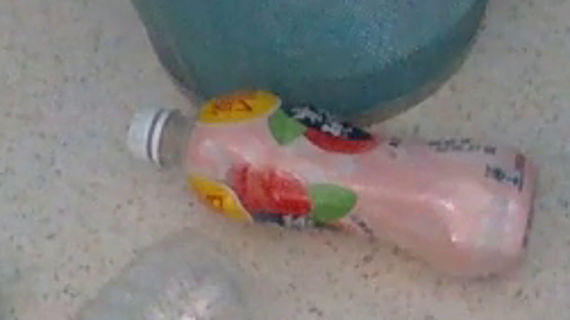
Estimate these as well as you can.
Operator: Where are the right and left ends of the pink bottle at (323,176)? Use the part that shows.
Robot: (530,227) and (129,128)
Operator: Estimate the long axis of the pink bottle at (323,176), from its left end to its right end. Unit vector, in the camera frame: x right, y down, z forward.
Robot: [0.94, 0.23, -0.24]
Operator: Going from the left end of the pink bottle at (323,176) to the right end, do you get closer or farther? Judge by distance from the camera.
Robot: closer
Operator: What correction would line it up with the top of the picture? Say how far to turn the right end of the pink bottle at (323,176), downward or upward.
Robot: turn it 14° upward
